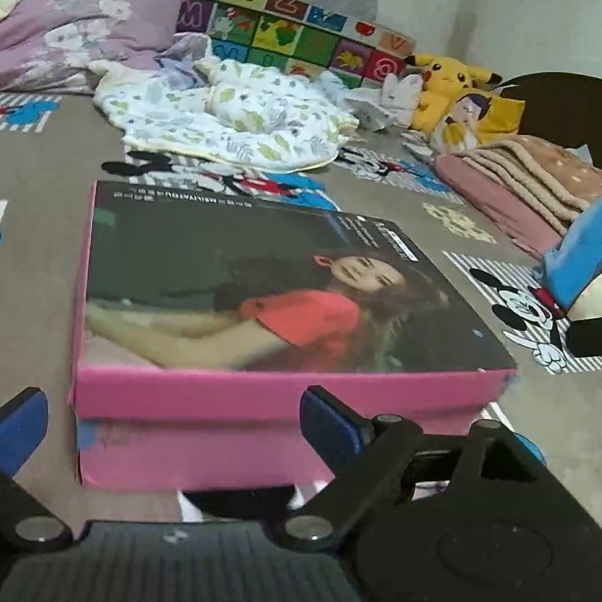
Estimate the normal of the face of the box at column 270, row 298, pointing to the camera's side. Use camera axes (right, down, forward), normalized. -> [0.33, -0.79, -0.52]
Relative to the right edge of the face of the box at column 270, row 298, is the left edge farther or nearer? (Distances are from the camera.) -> Nearer
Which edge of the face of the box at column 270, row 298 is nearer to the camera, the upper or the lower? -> Lower
